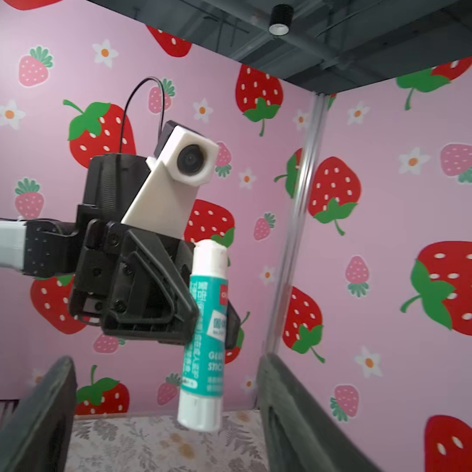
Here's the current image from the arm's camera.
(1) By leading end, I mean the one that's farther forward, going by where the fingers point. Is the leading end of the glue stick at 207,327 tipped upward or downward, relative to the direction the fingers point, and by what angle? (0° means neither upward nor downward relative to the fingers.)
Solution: 46 degrees upward
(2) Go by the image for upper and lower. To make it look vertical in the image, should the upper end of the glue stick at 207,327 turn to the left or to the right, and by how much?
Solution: Turn it 5 degrees to the left
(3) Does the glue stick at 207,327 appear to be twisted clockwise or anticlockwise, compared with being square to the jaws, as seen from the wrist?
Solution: Clockwise
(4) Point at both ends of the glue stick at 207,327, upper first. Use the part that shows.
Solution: 214,240 and 199,431
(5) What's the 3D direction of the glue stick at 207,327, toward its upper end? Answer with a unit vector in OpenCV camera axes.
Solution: (0.07, -0.97, 0.24)
